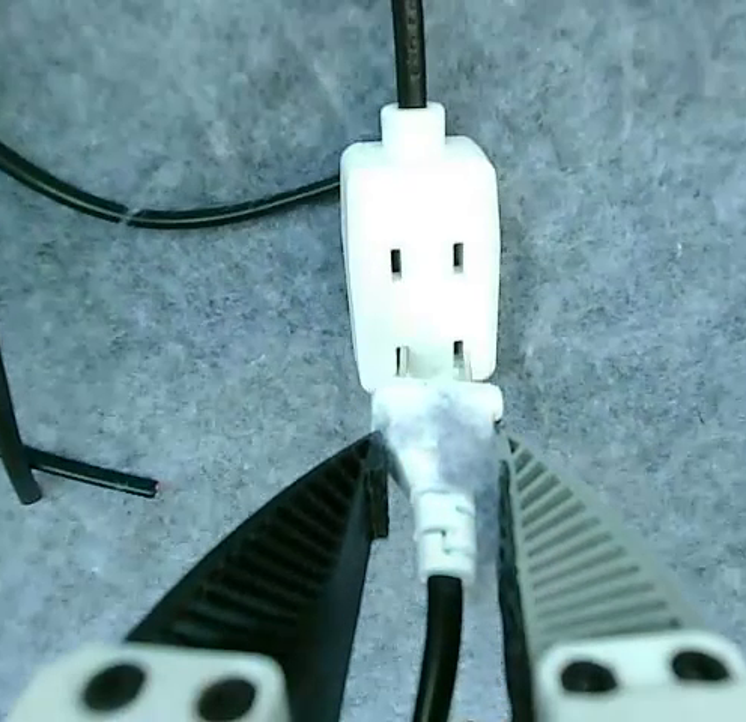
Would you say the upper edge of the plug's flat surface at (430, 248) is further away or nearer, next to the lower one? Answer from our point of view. nearer
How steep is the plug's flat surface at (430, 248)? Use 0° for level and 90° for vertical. 7°
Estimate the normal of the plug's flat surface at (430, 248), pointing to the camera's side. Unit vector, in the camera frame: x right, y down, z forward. x=-0.05, y=0.42, z=-0.91
